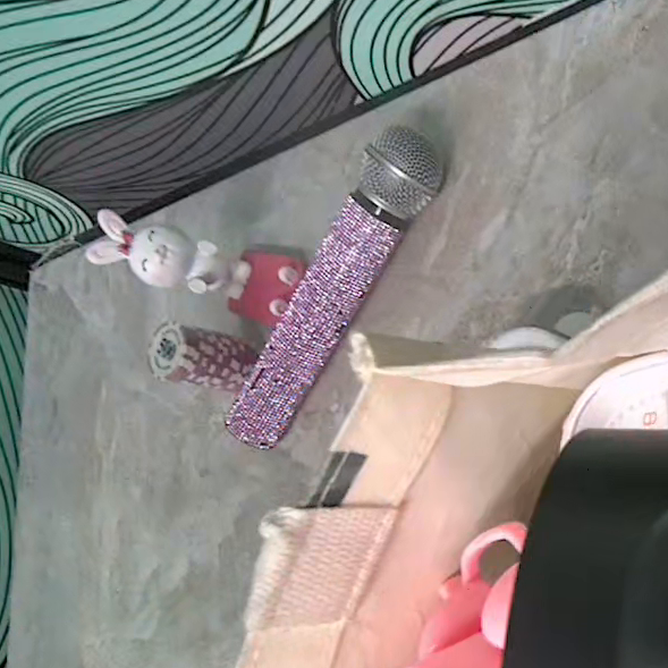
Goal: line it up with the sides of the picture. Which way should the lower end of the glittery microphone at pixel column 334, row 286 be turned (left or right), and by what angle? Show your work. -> Ends: lower column 243, row 441; upper column 422, row 136
Result: turn it 30 deg right
